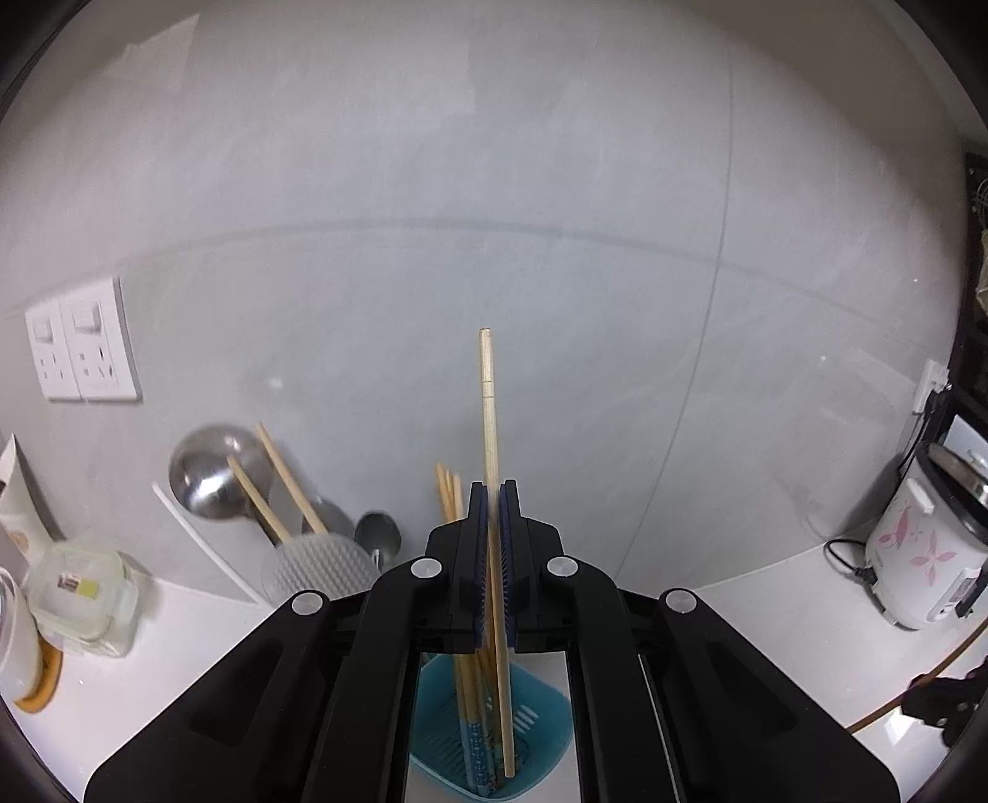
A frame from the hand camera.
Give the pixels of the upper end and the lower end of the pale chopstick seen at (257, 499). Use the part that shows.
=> (229, 456) and (288, 541)
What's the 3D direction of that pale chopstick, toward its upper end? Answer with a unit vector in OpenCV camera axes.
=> (-0.44, -0.86, -0.27)
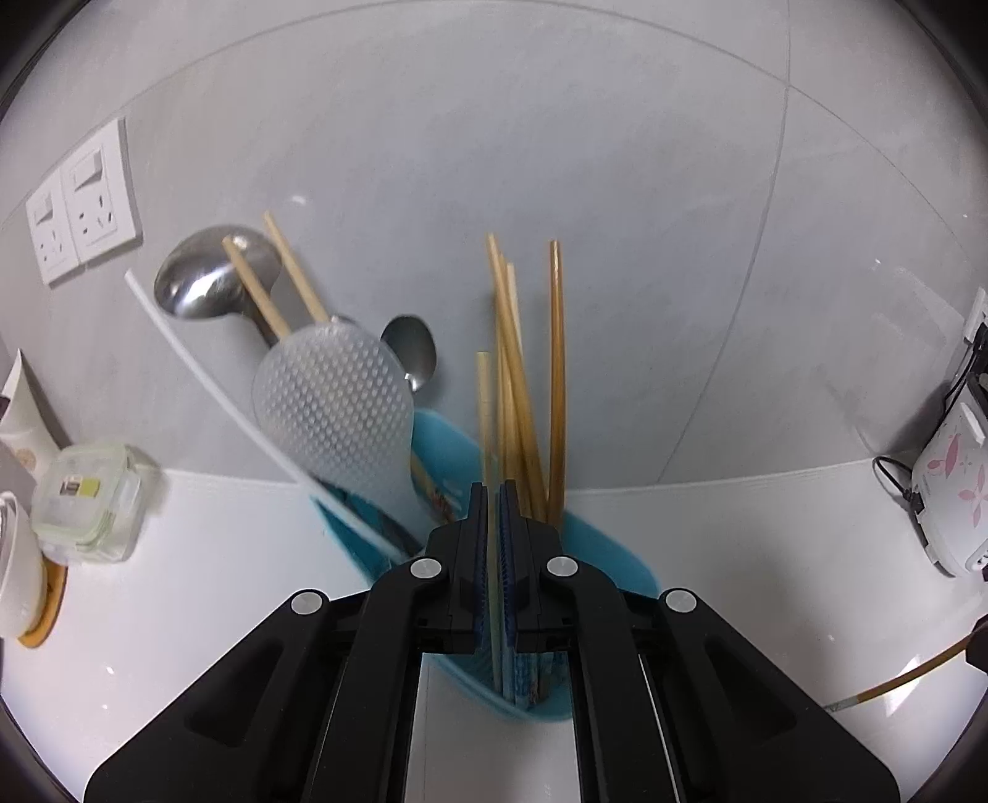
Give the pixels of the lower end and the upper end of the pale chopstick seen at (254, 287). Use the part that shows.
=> (285, 337) and (225, 236)
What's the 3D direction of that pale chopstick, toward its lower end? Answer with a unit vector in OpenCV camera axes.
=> (0.44, 0.78, 0.45)
